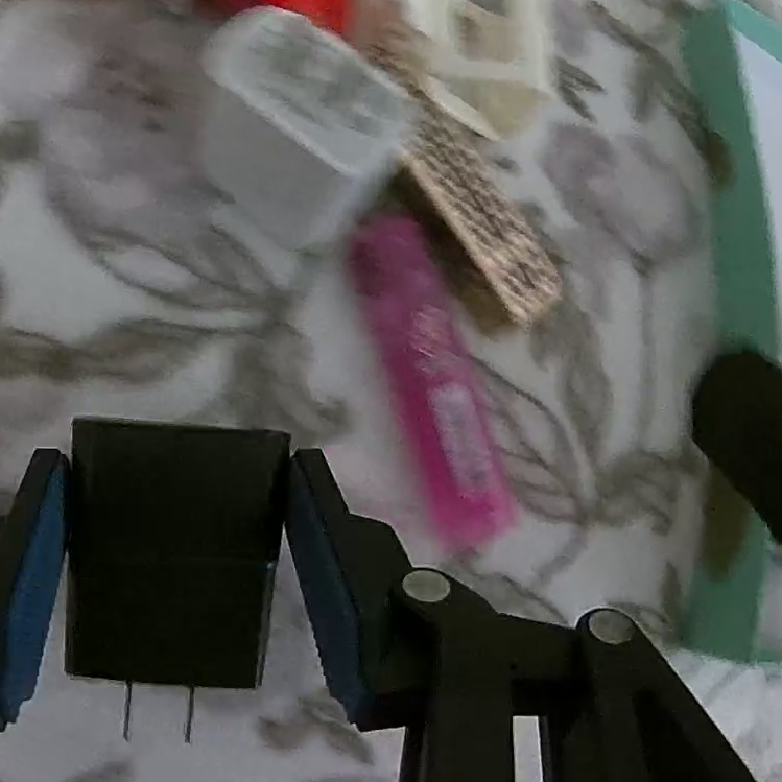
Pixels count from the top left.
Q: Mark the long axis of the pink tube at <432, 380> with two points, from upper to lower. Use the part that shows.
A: <370, 217> and <483, 546>
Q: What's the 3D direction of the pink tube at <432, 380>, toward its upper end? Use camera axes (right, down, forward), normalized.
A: [-0.33, -0.94, 0.00]
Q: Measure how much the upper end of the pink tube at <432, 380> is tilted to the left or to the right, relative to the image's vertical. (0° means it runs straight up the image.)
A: To the left by 19 degrees
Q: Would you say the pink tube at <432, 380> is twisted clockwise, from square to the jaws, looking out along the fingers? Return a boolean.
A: False
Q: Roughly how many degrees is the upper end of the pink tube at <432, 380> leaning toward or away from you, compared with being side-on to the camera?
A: 0 degrees
